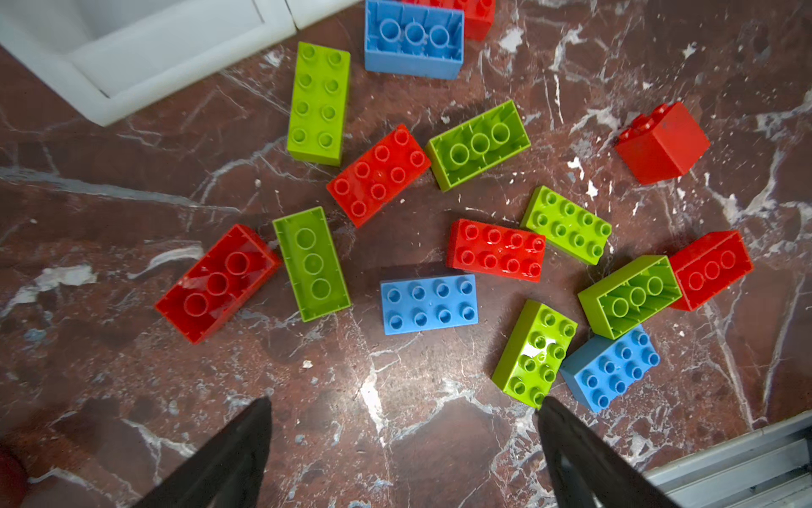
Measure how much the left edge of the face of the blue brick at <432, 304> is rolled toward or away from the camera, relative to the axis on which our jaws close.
Toward the camera by 7°.
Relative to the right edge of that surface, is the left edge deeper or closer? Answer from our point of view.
Closer.
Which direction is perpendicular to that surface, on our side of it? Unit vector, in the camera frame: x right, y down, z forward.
(0.14, 0.01, -0.99)
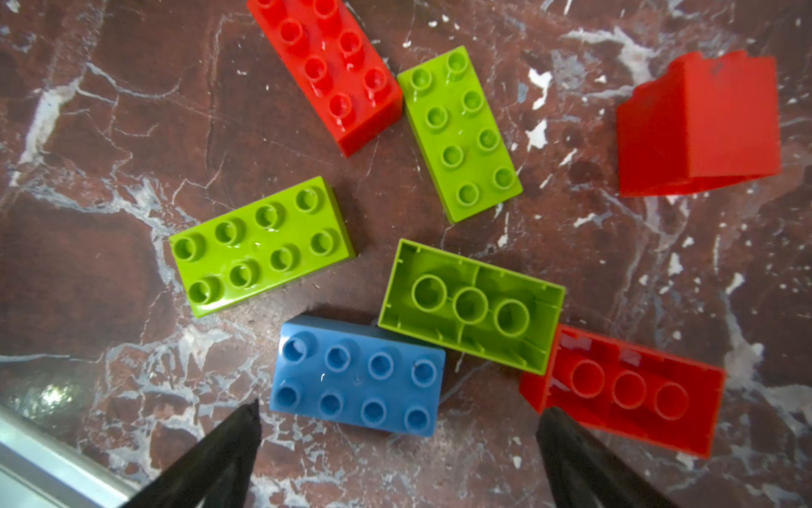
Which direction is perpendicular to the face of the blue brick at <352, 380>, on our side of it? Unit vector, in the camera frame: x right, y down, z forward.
(0.05, -0.09, -0.99)
